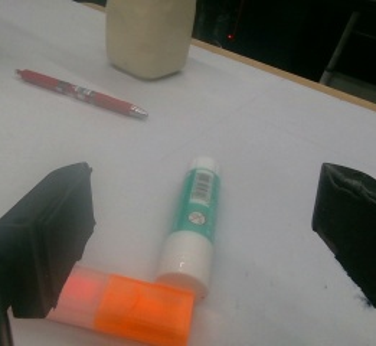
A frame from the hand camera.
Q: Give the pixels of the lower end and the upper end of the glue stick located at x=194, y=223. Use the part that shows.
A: x=180, y=294 and x=207, y=157
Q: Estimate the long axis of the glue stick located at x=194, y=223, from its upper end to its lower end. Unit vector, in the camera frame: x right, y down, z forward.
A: [-0.15, 0.60, -0.79]
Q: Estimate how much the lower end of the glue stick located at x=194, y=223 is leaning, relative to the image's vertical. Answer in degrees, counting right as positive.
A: -11
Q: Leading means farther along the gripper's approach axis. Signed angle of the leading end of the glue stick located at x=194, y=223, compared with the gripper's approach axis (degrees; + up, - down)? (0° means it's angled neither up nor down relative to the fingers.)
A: 20
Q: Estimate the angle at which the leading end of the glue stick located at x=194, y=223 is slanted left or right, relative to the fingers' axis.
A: Right by 11°.
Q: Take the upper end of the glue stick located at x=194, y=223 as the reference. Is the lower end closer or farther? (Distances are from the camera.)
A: Closer.
